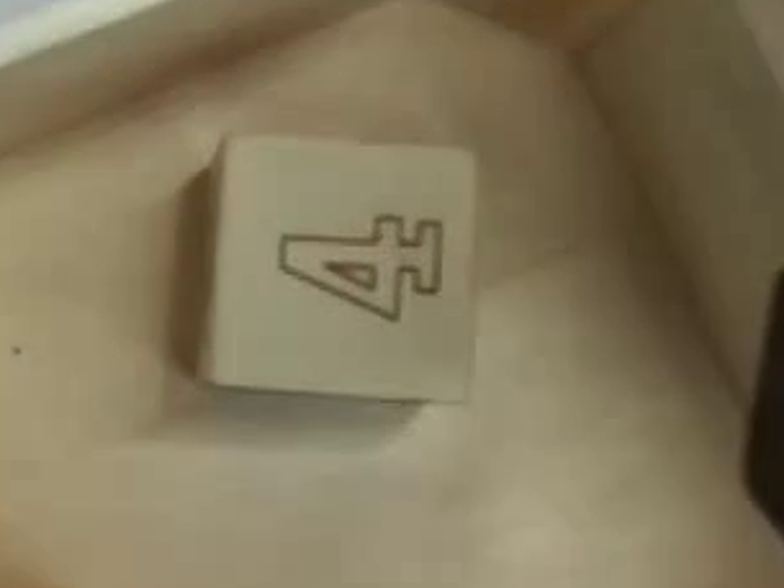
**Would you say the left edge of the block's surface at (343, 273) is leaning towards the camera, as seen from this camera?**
Yes

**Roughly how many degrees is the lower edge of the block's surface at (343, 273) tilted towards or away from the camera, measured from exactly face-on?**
Towards by 14°

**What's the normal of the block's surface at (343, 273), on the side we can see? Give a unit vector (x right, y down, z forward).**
(0.23, -0.22, -0.95)

